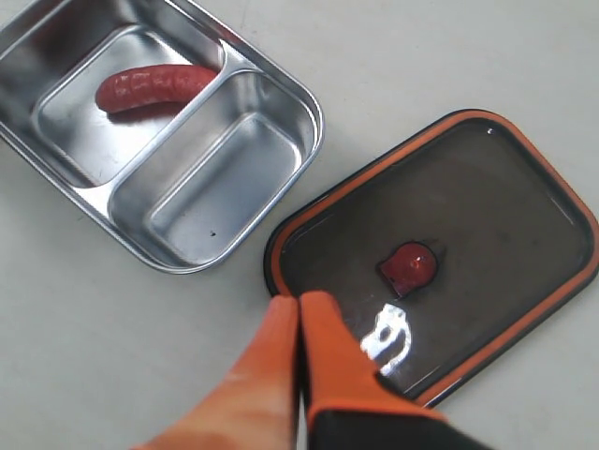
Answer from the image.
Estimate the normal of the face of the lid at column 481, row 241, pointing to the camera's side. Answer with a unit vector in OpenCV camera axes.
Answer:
[0.01, -0.25, -0.97]
